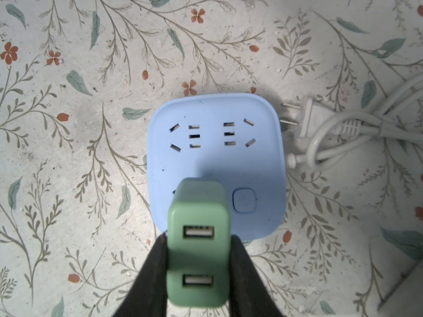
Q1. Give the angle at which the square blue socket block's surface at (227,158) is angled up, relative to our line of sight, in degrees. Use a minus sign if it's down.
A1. -3

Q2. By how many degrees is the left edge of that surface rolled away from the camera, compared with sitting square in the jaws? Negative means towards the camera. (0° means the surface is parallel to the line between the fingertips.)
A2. 5

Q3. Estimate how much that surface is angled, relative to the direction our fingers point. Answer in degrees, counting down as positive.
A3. -31

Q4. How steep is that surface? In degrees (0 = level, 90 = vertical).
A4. 1°

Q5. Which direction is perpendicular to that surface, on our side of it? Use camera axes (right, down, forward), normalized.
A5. [-0.01, 0.05, -1.00]

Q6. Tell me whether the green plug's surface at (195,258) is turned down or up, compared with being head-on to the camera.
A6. down

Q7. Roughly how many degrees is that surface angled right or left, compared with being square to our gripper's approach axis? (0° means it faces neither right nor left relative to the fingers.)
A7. left by 2°

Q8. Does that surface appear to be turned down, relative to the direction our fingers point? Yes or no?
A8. no

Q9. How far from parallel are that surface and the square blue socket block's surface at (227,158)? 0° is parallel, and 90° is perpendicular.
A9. 6°

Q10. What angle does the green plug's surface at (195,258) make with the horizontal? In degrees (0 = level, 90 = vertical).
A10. 6°

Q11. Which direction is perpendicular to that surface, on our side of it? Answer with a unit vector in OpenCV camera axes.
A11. [0.04, 0.14, -0.99]

